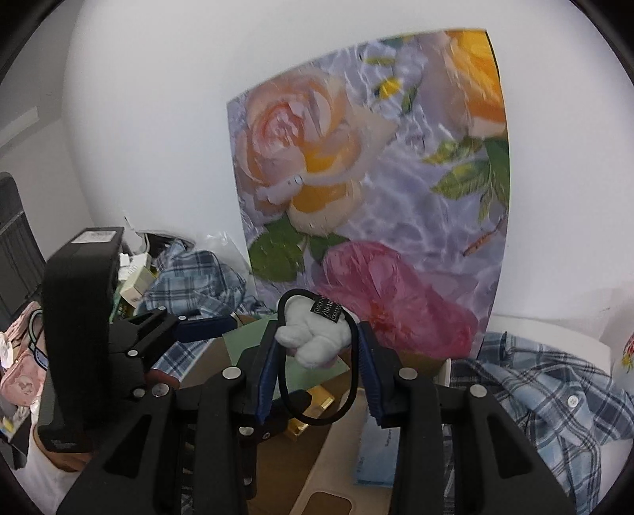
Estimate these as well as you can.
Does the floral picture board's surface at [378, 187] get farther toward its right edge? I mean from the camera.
no
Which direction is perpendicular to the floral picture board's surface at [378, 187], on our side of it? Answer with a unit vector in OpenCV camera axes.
[-0.59, 0.34, -0.73]
